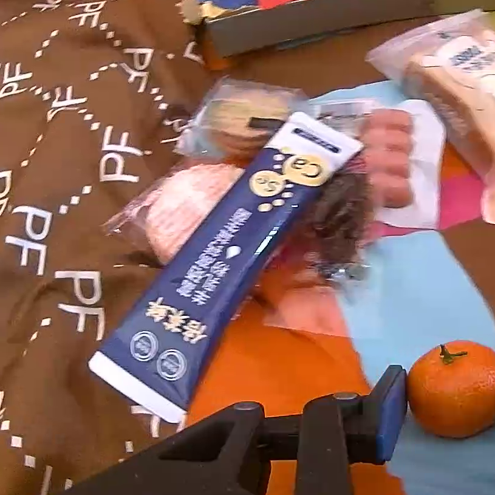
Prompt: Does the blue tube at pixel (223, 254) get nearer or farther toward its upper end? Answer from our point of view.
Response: Farther.

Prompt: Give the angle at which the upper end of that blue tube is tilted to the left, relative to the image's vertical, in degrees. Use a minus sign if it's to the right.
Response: -36

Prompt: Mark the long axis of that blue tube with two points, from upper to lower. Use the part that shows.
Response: (334, 119) and (129, 401)

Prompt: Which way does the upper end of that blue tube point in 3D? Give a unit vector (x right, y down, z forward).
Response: [0.54, -0.72, 0.44]

